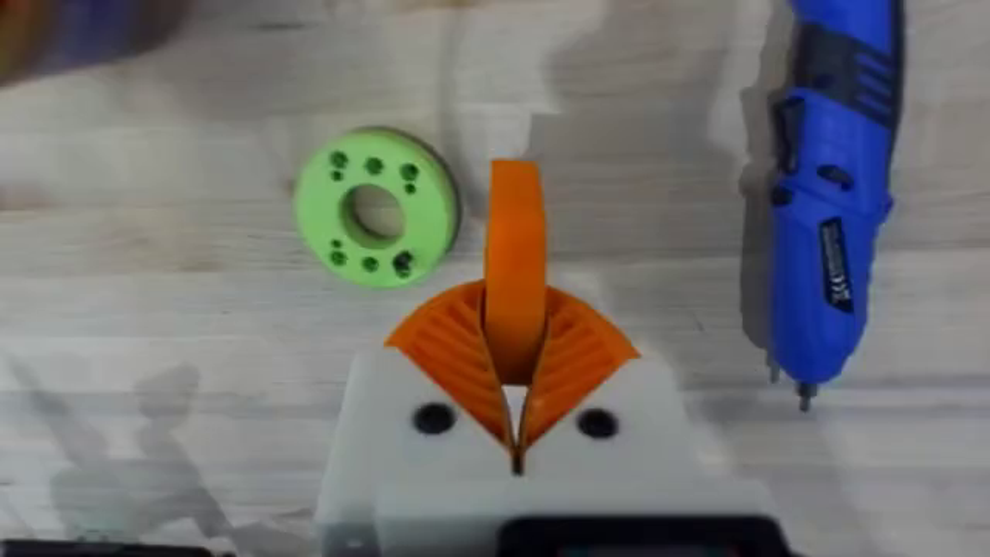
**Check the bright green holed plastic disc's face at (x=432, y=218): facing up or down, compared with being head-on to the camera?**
down

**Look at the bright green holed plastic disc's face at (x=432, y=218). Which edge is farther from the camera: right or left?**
the left edge

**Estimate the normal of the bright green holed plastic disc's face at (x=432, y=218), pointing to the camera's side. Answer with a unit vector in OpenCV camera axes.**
x=-0.12, y=0.42, z=-0.90

